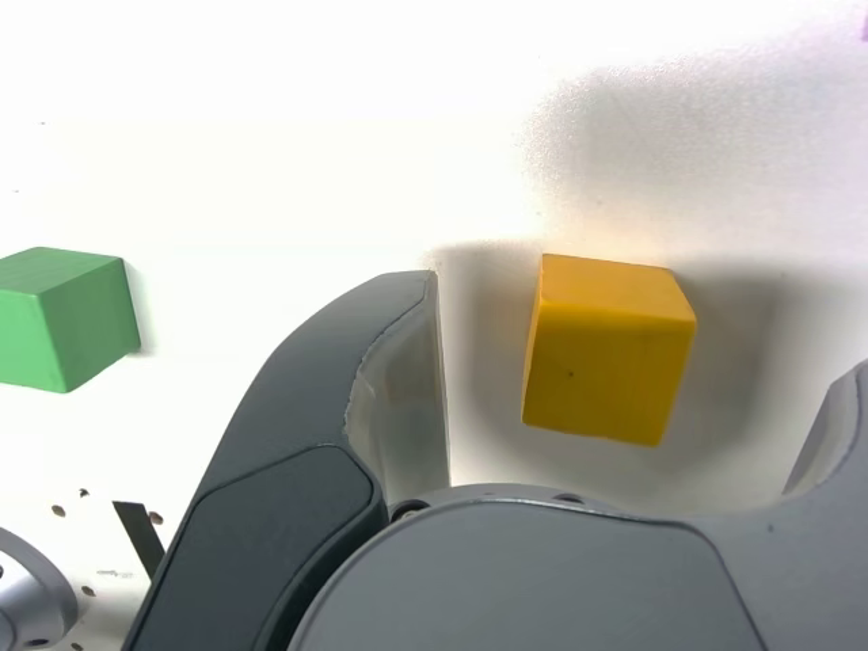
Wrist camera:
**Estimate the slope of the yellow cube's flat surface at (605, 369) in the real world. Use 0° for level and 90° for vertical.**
2 degrees

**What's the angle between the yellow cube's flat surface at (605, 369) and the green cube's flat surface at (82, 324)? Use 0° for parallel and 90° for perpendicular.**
90 degrees

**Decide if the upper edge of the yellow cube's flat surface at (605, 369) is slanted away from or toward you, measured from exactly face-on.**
toward me

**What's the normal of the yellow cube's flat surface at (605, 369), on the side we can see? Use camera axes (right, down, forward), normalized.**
(-0.20, 0.40, -0.89)

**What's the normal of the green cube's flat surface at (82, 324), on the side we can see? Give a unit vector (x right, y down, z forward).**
(0.98, 0.13, -0.17)

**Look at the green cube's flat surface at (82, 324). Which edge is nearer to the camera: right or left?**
the left edge

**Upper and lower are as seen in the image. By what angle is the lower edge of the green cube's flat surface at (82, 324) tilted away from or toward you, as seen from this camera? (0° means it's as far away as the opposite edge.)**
10 degrees away from me

